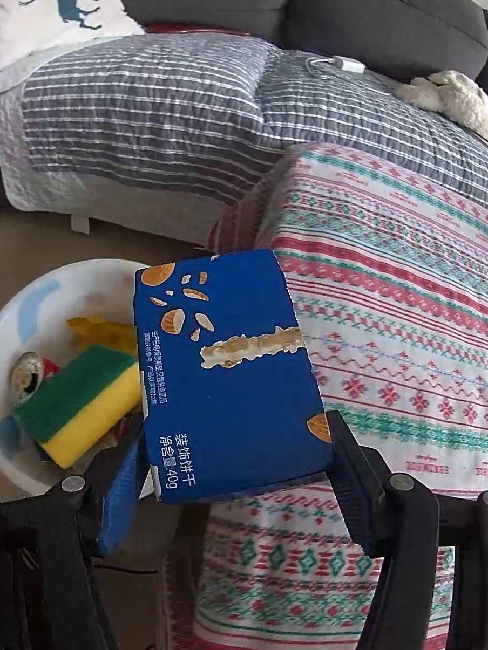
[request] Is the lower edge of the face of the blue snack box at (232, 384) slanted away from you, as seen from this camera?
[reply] no
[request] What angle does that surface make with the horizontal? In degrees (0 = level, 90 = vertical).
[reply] 9 degrees
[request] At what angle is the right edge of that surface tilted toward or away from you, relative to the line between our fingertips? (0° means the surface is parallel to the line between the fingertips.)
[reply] 1 degree toward
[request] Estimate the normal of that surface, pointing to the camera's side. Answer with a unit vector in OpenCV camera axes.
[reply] [0.01, -0.54, -0.84]
